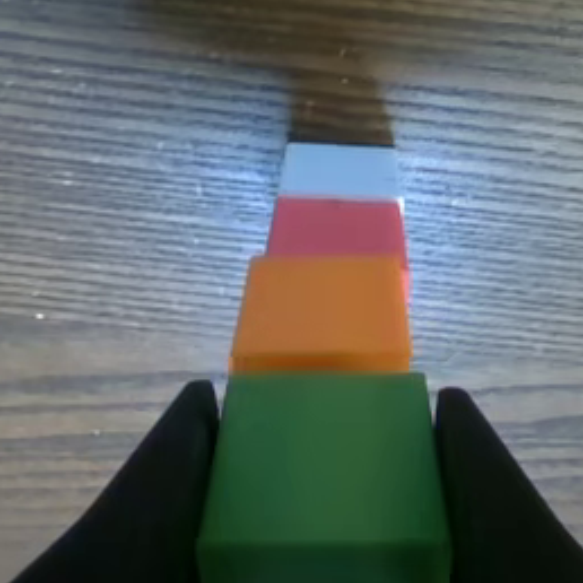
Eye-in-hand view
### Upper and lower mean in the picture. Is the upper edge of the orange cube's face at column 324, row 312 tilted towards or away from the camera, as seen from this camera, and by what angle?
51 degrees away

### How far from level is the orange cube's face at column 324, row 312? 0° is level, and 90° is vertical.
85 degrees

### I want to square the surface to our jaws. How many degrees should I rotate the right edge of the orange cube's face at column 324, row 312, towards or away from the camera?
0 degrees

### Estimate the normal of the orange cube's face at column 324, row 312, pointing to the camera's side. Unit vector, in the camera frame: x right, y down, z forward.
(-0.02, -0.79, -0.61)

